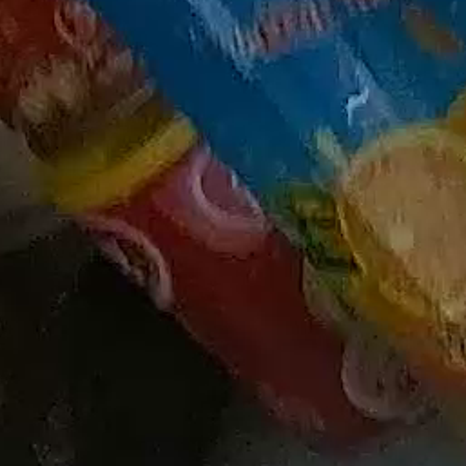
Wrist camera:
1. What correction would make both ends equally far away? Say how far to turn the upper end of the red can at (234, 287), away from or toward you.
turn it away from me by 25 deg
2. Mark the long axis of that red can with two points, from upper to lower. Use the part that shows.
(86, 125) and (387, 447)
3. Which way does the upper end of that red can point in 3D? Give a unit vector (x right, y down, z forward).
[-0.63, -0.67, -0.38]
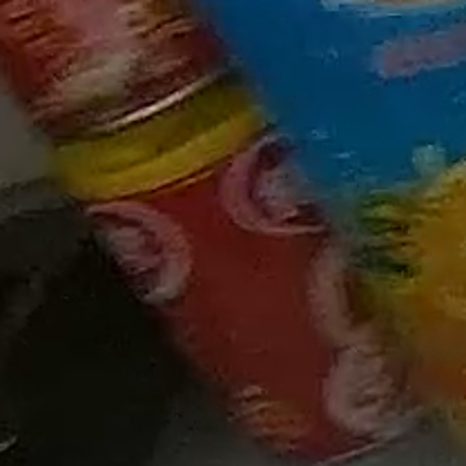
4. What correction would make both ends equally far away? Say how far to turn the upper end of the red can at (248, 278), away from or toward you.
turn it away from me by 30 deg
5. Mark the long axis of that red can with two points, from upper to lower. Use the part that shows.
(143, 97) and (352, 460)
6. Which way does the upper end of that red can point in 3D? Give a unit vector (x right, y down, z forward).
[-0.43, -0.77, -0.46]
